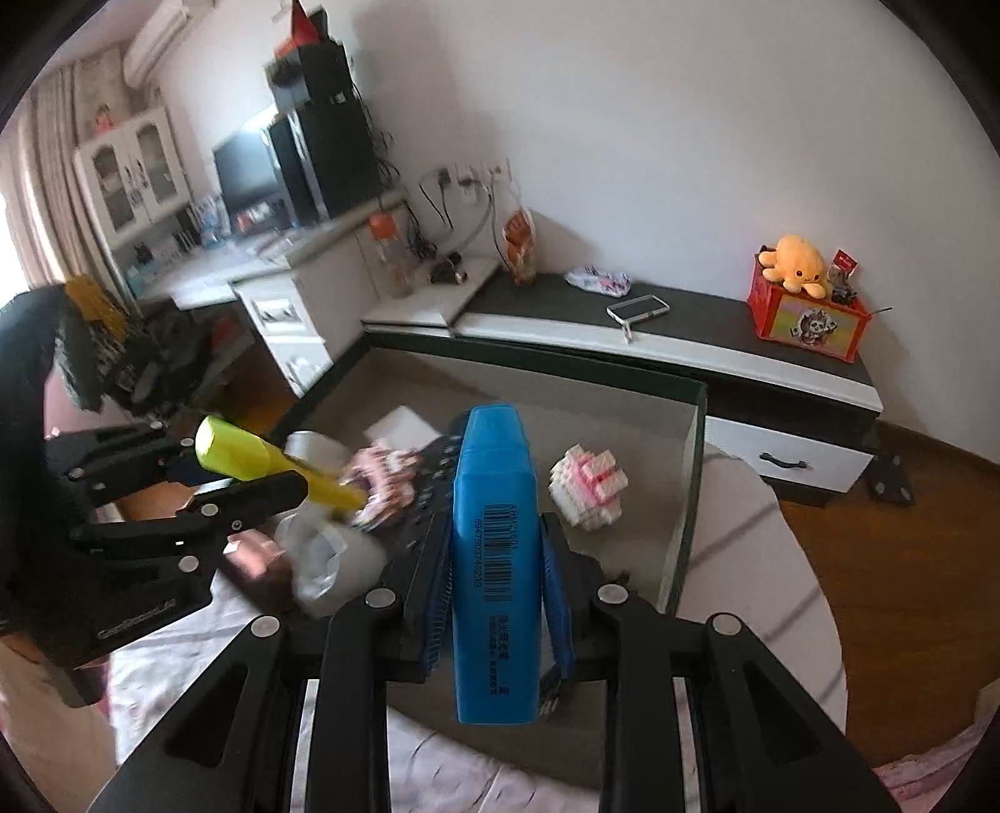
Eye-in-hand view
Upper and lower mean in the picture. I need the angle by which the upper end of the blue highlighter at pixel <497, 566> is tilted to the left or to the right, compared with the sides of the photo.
left by 1°
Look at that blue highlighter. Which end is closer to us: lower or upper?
lower
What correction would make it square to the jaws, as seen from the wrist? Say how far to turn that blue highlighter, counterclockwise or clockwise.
turn it CW by 1°
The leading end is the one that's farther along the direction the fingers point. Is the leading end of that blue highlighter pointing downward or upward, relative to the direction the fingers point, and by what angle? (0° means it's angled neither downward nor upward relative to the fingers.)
up by 47°
